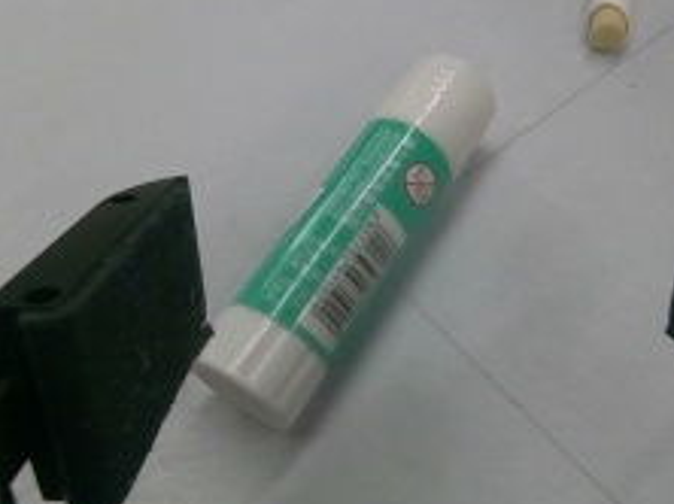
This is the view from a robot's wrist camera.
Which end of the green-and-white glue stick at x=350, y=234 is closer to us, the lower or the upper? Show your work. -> Ends: upper x=464, y=59; lower x=239, y=407
Axis, lower to upper (right, down, forward): [0.50, -0.77, 0.41]
Result: Lower.
